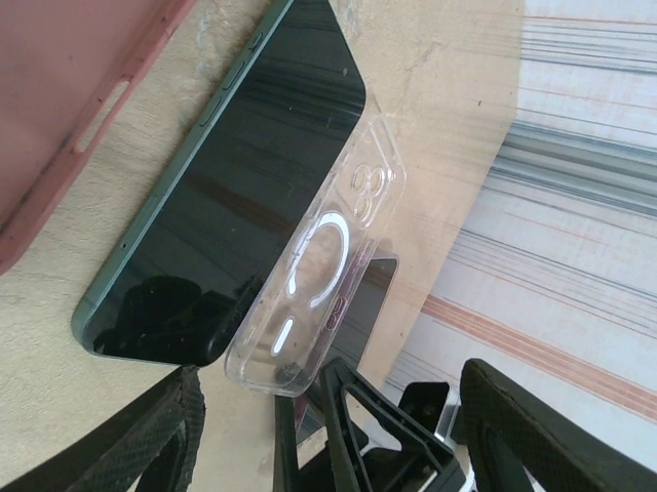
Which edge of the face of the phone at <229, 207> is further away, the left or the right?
the right edge

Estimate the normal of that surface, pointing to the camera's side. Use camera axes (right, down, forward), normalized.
x=0.79, y=0.36, z=-0.49

